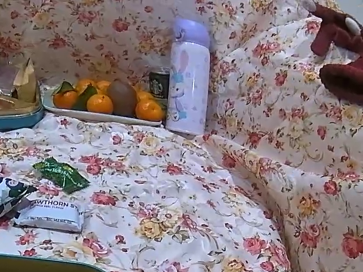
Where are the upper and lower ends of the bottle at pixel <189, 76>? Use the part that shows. <191, 20> and <184, 133>
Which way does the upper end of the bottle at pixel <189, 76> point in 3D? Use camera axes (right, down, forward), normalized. (0.17, -0.99, -0.02)
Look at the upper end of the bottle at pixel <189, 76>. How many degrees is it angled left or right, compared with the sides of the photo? Right by 4 degrees
